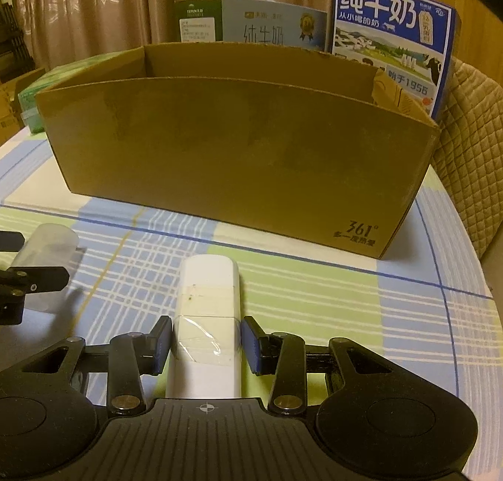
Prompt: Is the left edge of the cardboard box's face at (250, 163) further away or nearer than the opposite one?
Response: Further away.

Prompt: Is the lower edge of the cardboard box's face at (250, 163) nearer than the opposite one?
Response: No.

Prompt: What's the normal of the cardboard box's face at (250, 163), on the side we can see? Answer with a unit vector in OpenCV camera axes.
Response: [-0.24, 0.72, -0.66]

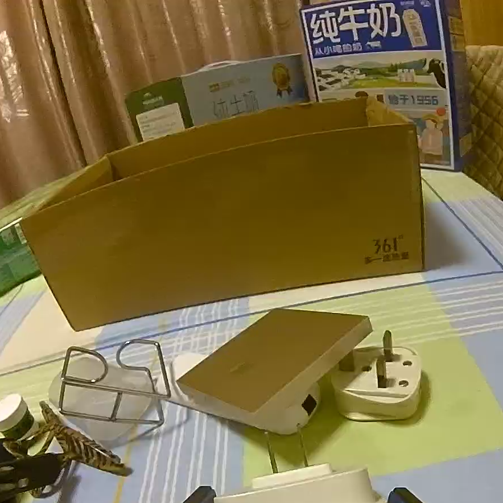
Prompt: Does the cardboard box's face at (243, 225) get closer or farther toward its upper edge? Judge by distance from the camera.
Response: Closer.

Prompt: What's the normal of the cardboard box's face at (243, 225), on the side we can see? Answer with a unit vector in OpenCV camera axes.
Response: [-0.08, 0.46, -0.89]

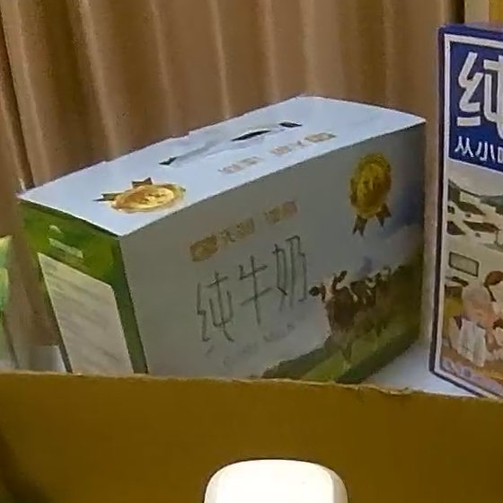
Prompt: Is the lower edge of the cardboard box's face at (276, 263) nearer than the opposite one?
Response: No.

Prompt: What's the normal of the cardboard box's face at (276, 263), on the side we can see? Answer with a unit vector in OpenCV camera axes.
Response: [0.68, 0.24, -0.70]

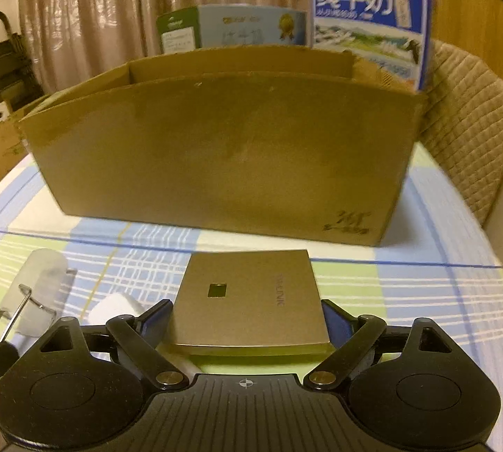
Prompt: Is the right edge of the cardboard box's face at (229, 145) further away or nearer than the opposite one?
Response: Nearer.

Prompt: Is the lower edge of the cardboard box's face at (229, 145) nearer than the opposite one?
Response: No.

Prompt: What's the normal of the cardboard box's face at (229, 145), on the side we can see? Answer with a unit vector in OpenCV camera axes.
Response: [-0.18, 0.70, -0.69]

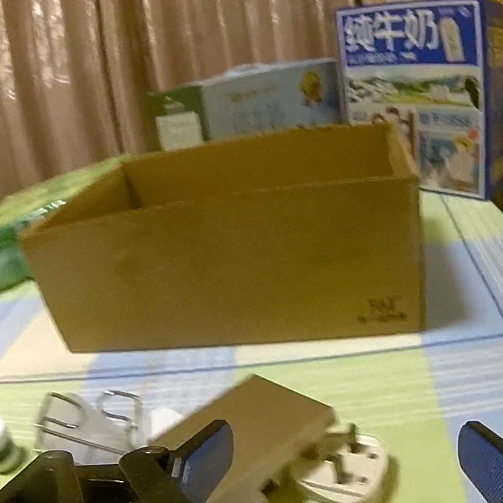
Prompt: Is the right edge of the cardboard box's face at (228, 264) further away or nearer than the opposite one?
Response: Nearer.

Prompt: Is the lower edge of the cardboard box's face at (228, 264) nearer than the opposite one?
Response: No.

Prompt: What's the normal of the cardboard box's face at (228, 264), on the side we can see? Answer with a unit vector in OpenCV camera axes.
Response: [-0.19, 0.47, -0.86]

